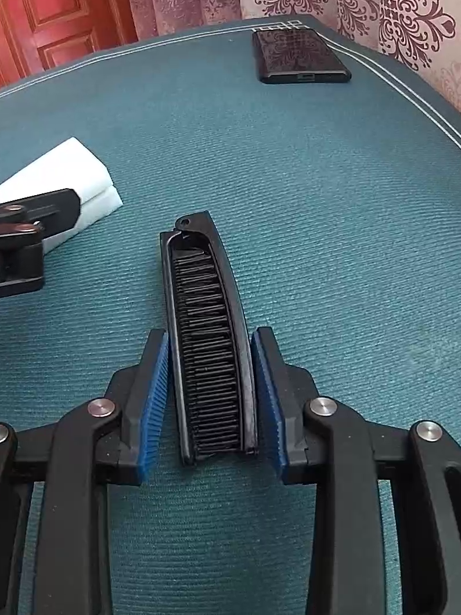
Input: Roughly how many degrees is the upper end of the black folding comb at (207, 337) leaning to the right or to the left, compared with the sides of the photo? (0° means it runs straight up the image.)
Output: to the left by 7°
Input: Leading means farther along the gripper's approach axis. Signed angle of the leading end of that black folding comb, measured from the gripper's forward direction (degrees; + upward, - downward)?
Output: 34
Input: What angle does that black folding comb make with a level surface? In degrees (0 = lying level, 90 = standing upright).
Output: 1°
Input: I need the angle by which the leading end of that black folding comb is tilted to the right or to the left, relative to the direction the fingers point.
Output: to the left by 7°
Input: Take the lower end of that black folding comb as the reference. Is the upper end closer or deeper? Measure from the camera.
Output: deeper
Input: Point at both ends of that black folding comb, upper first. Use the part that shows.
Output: (192, 213) and (222, 460)
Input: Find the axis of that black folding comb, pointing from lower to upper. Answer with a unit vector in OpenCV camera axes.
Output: (-0.14, -0.85, 0.51)
